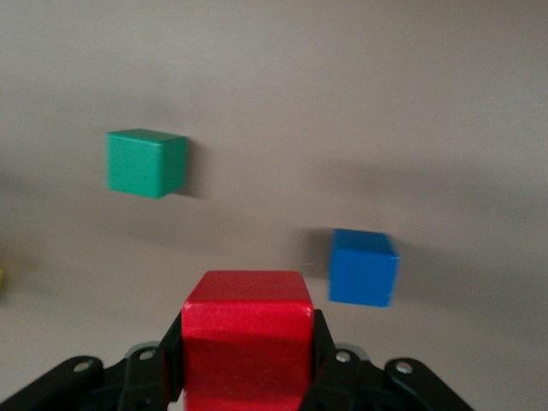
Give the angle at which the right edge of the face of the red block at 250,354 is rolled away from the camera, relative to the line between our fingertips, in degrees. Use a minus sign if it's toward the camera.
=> 0
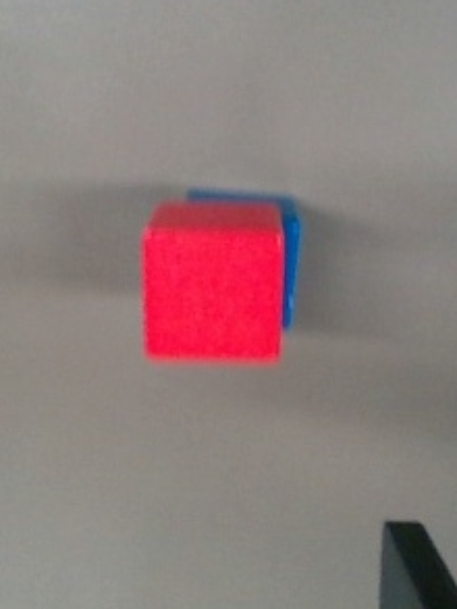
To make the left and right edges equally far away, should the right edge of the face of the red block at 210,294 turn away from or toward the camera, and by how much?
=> Turn it away from the camera by 1°.
